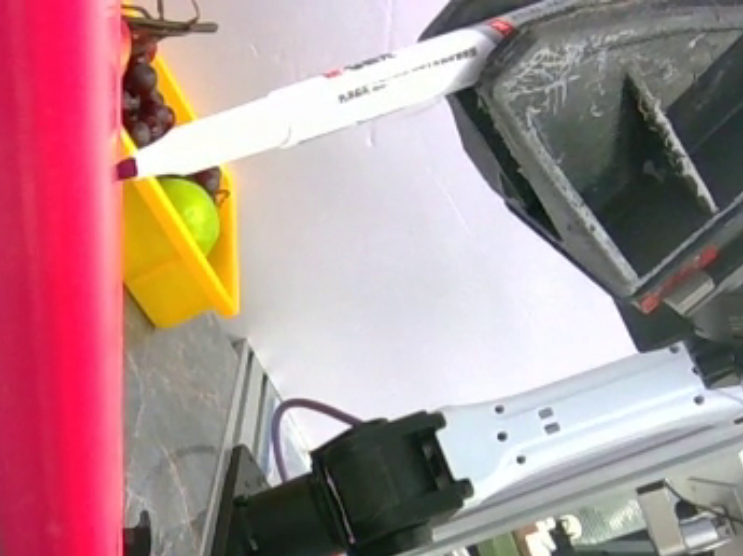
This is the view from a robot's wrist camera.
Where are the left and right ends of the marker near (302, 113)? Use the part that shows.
(117, 176) and (515, 41)

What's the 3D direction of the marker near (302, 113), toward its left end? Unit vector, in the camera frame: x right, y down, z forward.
x=-0.83, y=0.29, z=-0.49

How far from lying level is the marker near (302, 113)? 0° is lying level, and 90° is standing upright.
55 degrees

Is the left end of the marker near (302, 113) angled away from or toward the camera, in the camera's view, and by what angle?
29 degrees toward

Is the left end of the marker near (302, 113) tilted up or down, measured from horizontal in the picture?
Down

